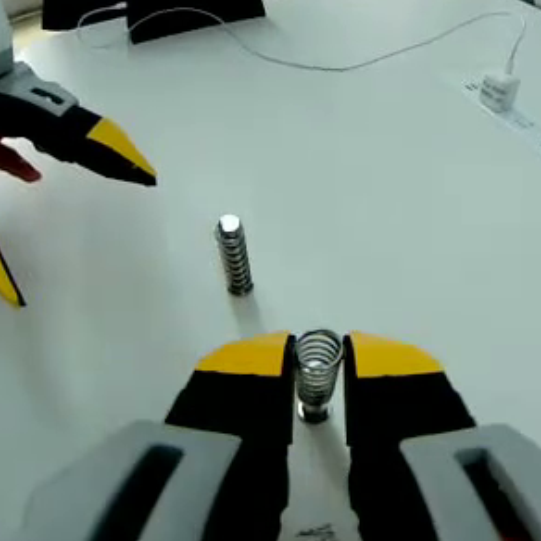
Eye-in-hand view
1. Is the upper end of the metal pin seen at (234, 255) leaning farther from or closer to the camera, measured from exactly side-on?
Closer to the camera
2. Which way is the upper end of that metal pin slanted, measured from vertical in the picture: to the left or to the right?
To the left
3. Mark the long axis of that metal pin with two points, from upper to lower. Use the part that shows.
(226, 215) and (242, 295)
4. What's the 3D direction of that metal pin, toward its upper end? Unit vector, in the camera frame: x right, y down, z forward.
[-0.05, -0.57, -0.82]
